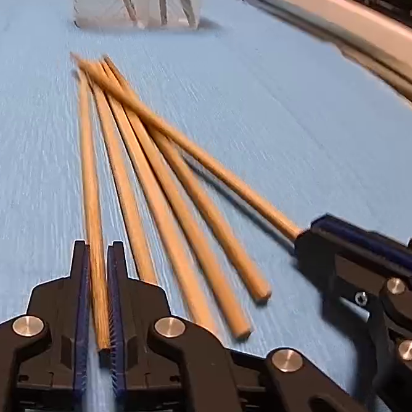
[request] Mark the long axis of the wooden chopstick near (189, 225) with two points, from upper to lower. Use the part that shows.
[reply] (129, 112) and (245, 338)
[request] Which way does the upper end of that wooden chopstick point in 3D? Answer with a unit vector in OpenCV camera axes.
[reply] (-0.40, -0.67, 0.62)
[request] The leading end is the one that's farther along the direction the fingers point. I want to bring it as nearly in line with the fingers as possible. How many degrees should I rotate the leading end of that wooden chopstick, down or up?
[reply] Turn it down by 21°
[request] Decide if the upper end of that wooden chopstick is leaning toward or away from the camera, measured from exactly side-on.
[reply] Away from the camera
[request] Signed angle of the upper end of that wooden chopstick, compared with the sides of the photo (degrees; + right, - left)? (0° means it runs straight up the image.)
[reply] -27
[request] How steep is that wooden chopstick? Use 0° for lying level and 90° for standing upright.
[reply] 0°
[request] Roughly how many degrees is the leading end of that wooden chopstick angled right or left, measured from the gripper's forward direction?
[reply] Left by 12°
